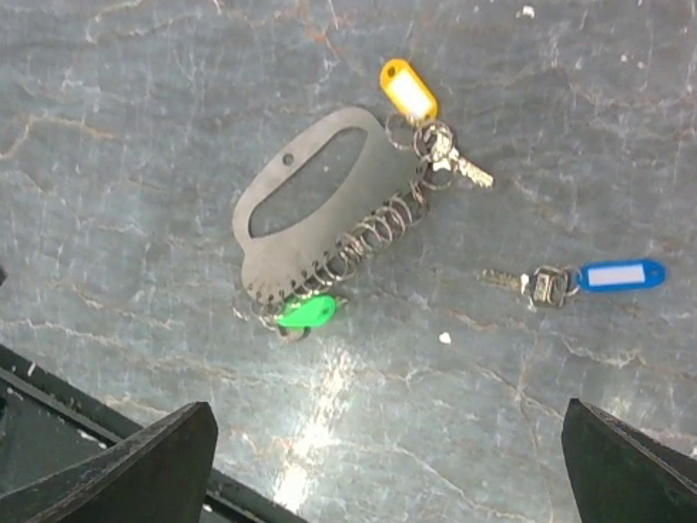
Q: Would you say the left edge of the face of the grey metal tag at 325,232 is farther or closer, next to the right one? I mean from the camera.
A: farther
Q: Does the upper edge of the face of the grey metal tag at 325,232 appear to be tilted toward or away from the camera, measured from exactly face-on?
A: away from the camera
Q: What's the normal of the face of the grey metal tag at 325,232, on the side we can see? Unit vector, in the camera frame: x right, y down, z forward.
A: x=-0.40, y=-0.21, z=-0.89
